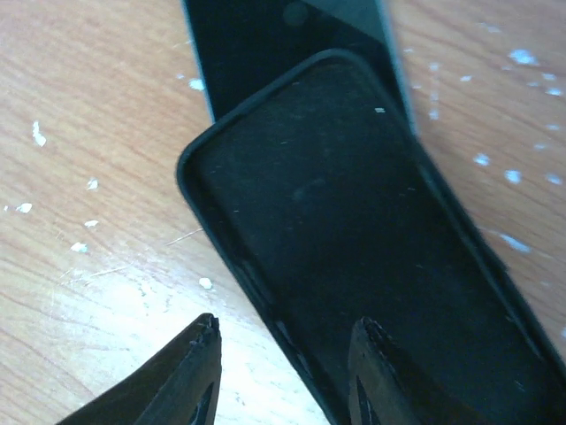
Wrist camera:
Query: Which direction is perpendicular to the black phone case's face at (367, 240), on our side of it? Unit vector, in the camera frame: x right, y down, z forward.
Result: (-0.13, 0.05, -0.99)
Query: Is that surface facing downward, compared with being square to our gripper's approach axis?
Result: Nope
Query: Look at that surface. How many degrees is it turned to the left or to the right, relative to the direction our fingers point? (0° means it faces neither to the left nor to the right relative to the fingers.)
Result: 7 deg left
